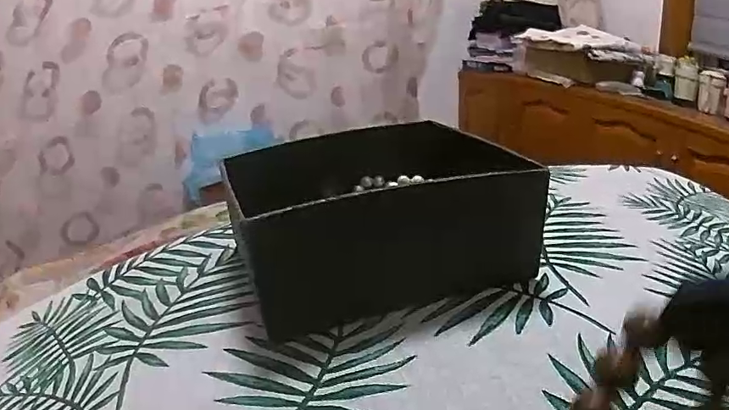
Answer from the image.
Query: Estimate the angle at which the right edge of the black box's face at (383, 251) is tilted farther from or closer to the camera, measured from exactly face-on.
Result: Farther by 22°.
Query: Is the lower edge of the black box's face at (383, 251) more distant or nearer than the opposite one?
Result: More distant.
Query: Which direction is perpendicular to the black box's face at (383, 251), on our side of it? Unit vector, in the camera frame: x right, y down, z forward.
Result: x=0.32, y=0.32, z=-0.89
